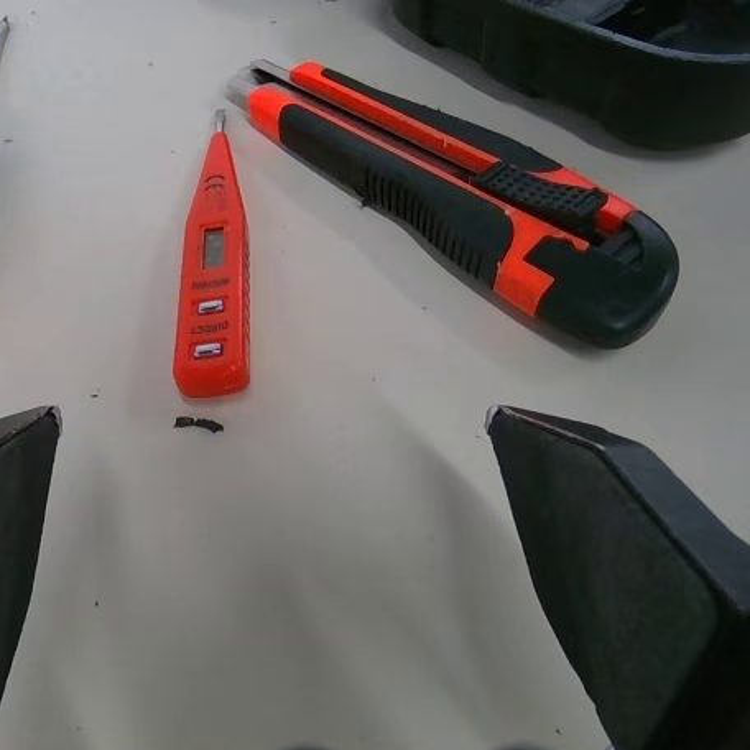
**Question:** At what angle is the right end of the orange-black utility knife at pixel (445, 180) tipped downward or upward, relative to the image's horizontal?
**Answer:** Down by 29 degrees

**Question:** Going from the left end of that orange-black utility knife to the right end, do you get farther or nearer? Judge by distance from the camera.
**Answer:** Nearer

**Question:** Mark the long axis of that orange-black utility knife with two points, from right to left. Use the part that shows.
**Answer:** (668, 305) and (237, 66)

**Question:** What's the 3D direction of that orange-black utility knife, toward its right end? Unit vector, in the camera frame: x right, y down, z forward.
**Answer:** (0.68, 0.59, -0.43)

